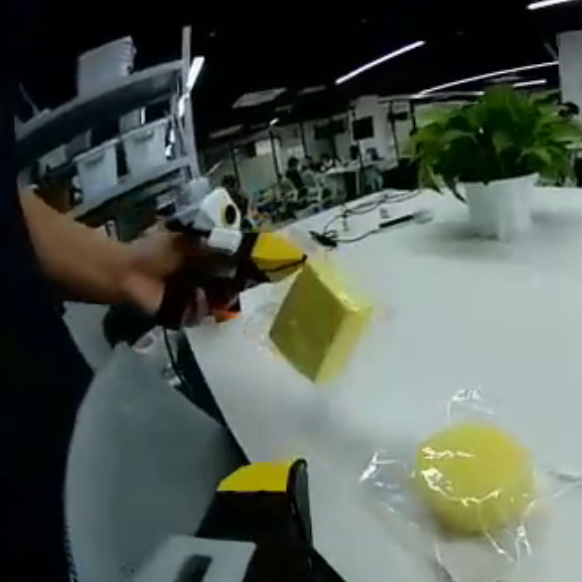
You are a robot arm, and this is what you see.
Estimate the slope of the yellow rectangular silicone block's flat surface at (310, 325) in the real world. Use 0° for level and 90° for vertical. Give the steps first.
Normal (right, down, forward): [-0.73, -0.04, -0.68]
Up: [-0.34, -0.89, -0.29]
Result: 61 deg.
